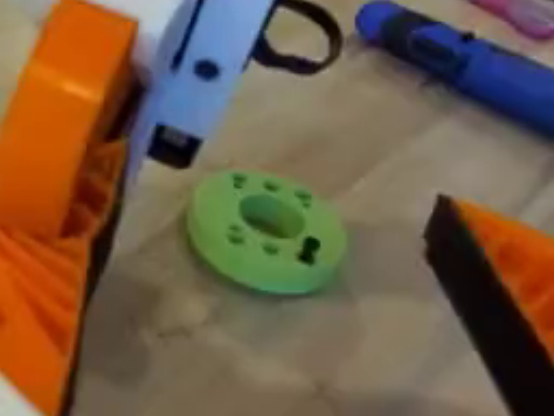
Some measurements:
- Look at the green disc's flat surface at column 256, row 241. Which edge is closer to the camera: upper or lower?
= Lower
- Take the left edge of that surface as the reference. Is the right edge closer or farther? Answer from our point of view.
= Farther
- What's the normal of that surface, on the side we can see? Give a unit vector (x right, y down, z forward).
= x=0.31, y=-0.76, z=-0.58
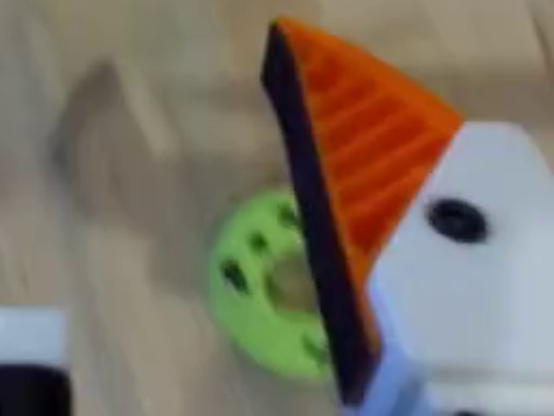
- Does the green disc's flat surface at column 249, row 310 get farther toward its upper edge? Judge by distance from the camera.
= Nope
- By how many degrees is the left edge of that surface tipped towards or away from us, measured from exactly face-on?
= Away by 3 degrees
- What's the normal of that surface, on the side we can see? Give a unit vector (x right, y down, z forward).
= x=0.00, y=0.19, z=-0.98
